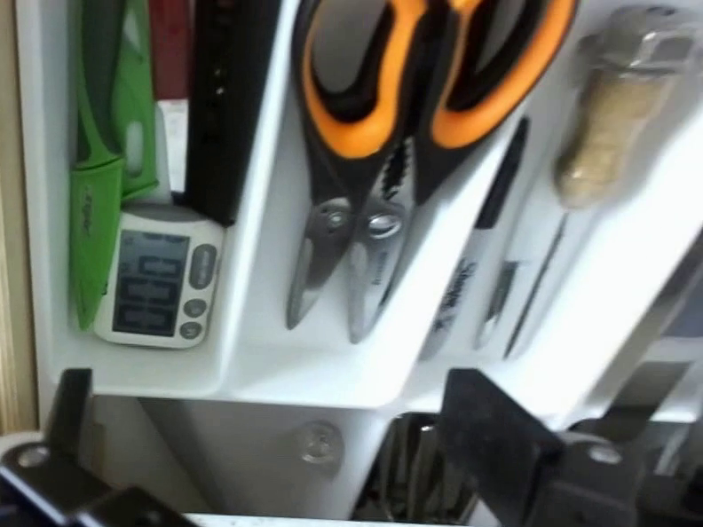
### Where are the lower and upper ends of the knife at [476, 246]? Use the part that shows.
[427, 361] and [530, 119]

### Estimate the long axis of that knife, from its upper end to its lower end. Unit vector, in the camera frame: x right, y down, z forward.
x=-0.21, y=0.82, z=0.54

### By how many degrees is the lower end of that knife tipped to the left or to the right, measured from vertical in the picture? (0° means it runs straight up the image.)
23° left.

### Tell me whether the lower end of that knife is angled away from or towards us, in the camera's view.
Away.

